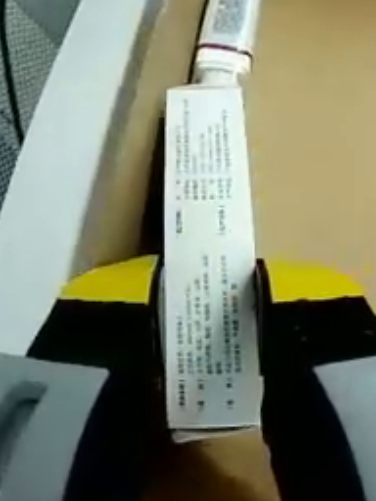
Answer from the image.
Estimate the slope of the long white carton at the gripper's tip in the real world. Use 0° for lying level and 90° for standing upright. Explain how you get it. Ends: lower (213, 439); upper (205, 86)
Axis, upper to lower (right, down, forward): [0.00, 0.98, -0.22]
Up: [-0.06, -0.15, -0.99]
Result: 4 degrees
